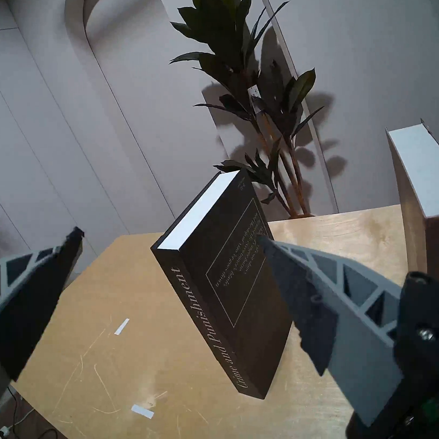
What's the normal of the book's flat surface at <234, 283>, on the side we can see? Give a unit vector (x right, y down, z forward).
x=0.83, y=-0.04, z=-0.56
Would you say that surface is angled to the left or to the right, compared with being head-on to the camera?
Right.
